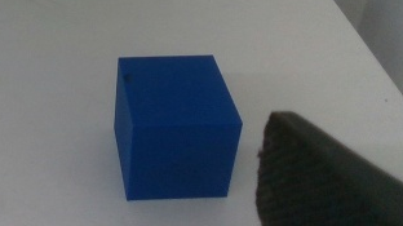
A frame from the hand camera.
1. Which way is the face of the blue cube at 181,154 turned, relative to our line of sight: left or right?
Right.
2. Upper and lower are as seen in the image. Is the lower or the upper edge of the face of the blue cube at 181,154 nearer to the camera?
The upper edge.
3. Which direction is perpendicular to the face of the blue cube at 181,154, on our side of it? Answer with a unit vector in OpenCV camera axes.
(0.22, 0.69, -0.69)
